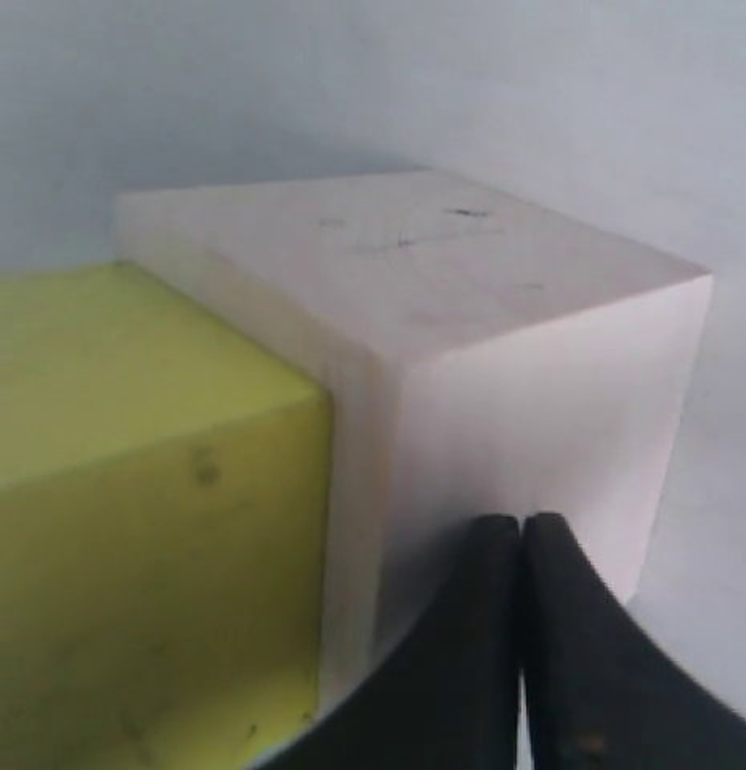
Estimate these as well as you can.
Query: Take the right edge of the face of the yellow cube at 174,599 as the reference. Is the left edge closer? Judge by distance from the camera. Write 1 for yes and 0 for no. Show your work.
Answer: Normal (right, down, forward): x=0.64, y=0.34, z=-0.69
Result: 1
